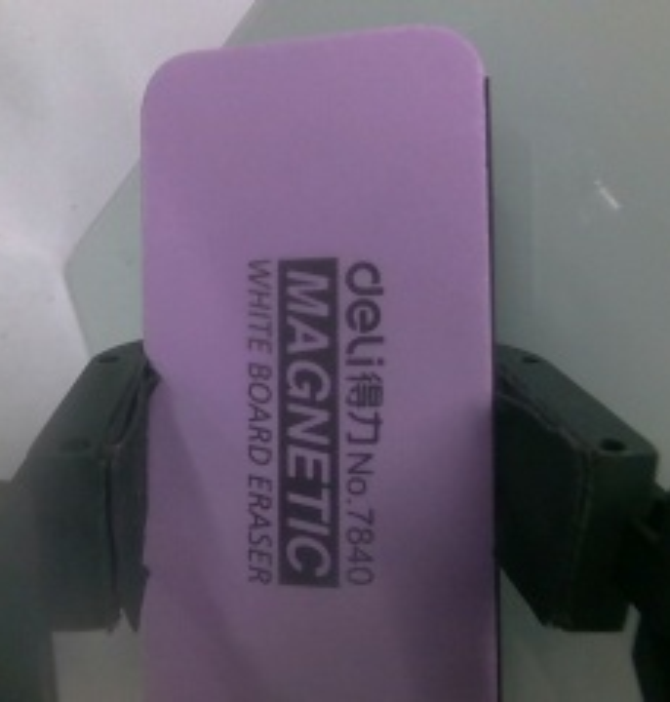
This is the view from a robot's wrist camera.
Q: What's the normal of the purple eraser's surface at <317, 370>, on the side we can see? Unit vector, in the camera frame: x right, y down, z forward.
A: (-0.10, 0.01, -1.00)
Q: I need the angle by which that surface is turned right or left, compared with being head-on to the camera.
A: 7° left
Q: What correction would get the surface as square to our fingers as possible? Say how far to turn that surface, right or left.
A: Turn it 14° right
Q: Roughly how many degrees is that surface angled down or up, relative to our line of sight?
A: 2° down
